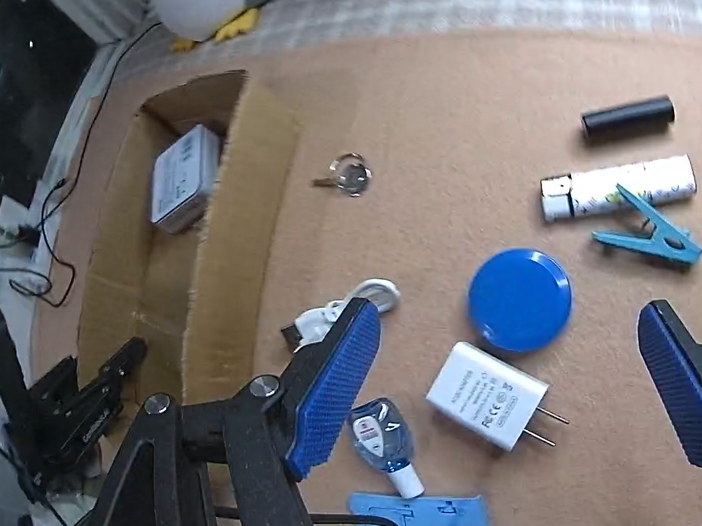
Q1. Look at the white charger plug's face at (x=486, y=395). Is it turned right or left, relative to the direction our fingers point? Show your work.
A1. Normal (right, down, forward): x=-0.50, y=-0.23, z=-0.83
Fingers: x=0.35, y=-0.41, z=0.84
Result: Left.

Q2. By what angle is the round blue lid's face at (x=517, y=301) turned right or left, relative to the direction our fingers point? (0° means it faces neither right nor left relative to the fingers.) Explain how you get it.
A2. Normal (right, down, forward): x=-0.51, y=-0.16, z=-0.85
Fingers: x=0.35, y=-0.41, z=0.84
Result: 11° left.

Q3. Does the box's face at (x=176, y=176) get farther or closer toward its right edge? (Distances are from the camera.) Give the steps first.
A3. Normal (right, down, forward): x=-0.49, y=-0.22, z=-0.84
Result: Closer.

